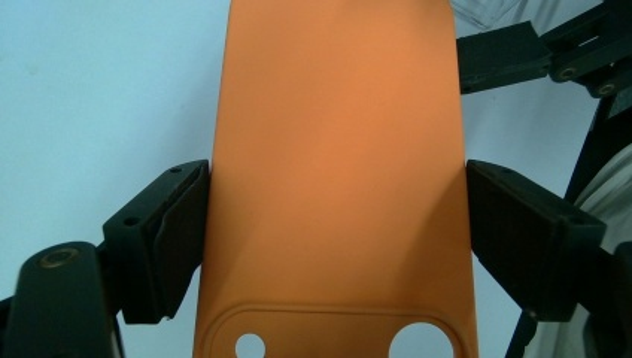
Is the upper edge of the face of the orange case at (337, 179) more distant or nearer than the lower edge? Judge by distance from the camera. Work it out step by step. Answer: Normal (right, down, forward): [0.01, -0.17, -0.99]
Result: more distant
